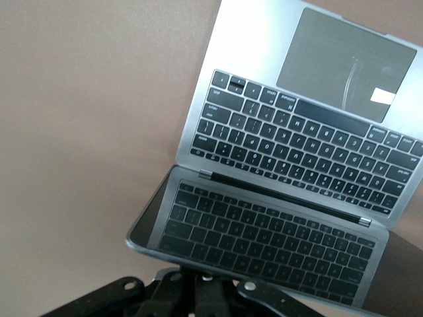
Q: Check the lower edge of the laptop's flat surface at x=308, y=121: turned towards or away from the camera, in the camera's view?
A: Away from the camera
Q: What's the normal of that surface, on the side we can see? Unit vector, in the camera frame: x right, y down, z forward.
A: (0.01, 0.26, -0.96)
